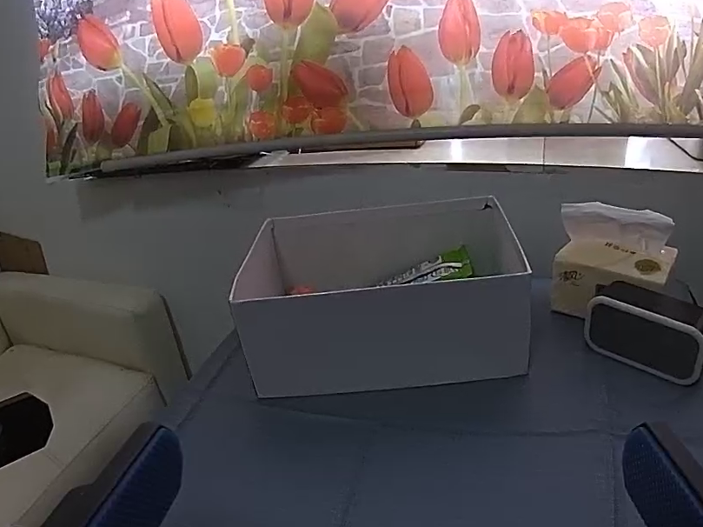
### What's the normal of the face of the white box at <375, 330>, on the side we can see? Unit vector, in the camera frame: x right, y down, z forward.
x=-0.04, y=0.44, z=-0.90

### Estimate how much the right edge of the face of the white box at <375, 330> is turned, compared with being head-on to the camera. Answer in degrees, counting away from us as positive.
0

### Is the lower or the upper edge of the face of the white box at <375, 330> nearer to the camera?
The upper edge.

